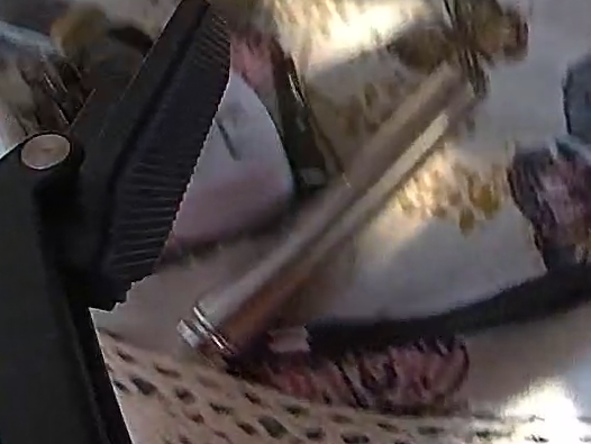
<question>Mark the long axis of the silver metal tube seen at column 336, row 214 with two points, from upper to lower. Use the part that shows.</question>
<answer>column 466, row 65 and column 200, row 354</answer>
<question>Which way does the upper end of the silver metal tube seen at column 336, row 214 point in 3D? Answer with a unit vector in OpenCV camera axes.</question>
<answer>x=0.66, y=-0.72, z=0.22</answer>
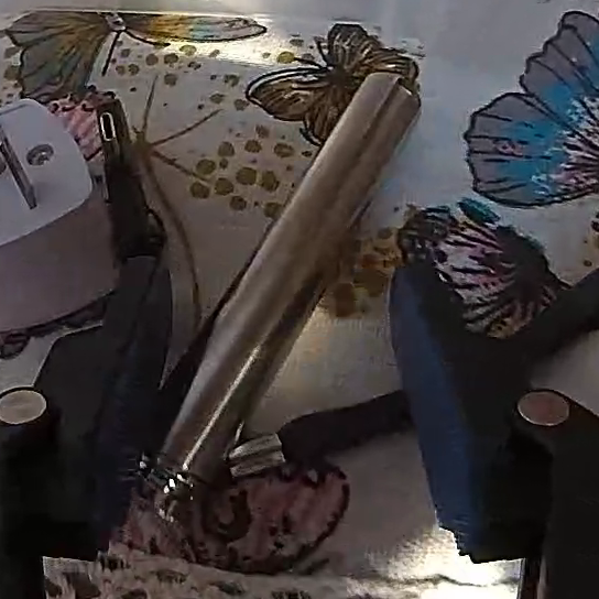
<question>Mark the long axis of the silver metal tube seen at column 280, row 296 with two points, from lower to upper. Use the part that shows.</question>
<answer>column 160, row 510 and column 393, row 76</answer>
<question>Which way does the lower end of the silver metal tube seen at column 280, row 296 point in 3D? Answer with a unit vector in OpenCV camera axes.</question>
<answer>x=-0.42, y=0.82, z=-0.39</answer>
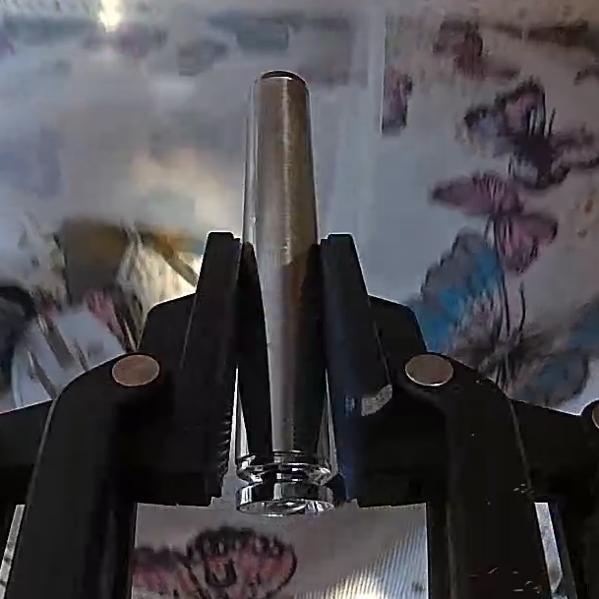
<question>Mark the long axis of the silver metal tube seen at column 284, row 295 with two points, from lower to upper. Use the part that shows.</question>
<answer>column 286, row 514 and column 282, row 73</answer>
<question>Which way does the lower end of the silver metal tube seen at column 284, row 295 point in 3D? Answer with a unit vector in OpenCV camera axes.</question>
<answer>x=0.02, y=0.86, z=-0.51</answer>
